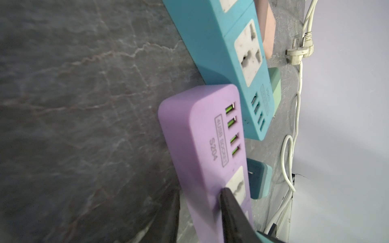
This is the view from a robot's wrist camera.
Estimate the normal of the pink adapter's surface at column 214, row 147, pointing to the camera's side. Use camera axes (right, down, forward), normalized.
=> [0.65, 0.13, -0.75]
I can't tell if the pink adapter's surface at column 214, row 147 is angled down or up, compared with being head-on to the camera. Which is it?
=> Down.
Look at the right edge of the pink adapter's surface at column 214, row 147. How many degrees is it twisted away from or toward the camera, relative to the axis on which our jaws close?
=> 41 degrees away.
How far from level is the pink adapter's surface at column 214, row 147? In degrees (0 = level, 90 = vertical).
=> 3 degrees.
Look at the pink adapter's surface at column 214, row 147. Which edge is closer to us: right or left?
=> Left.
